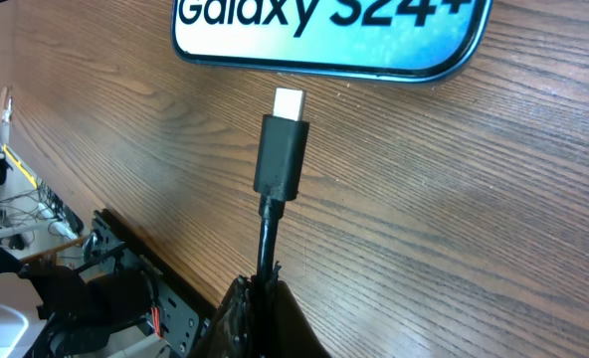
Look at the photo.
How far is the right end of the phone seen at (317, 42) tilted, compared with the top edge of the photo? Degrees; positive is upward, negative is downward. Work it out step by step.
Ends: right (480, 48); left (172, 38)
Result: -2

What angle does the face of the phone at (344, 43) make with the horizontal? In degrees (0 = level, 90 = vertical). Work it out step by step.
Normal (right, down, forward): (-0.45, 0.10, -0.89)
Up: (-0.50, 0.09, -0.86)
Result: 3°.

